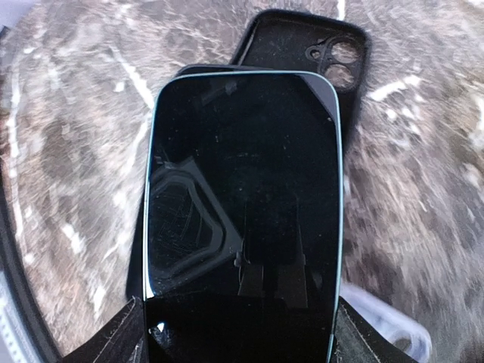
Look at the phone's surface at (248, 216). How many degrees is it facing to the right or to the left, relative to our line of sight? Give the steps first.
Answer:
Normal (right, down, forward): [-0.09, -0.11, -0.99]
Result: To the left by 4 degrees.
